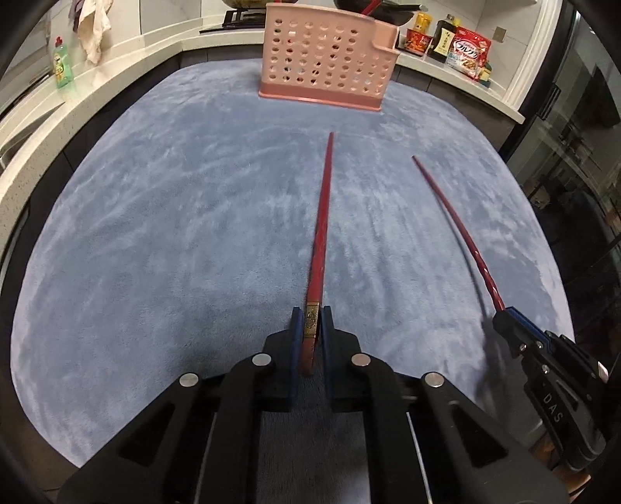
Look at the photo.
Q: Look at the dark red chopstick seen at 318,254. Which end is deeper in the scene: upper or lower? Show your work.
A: Ends: upper 330,132; lower 305,375
Axis, lower to upper (right, down, forward): (0.11, -0.81, 0.58)
Result: upper
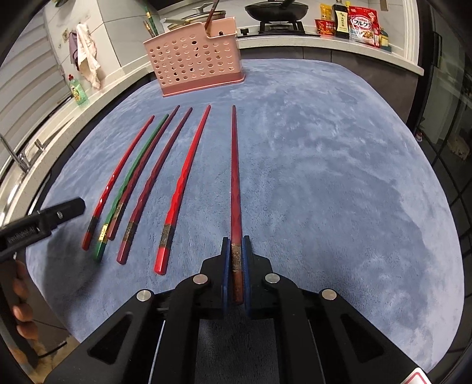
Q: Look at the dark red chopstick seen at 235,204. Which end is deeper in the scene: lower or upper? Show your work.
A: Ends: upper 233,105; lower 237,304
Axis, lower to upper (right, down, forward): (-0.02, -0.78, 0.62)
Result: upper
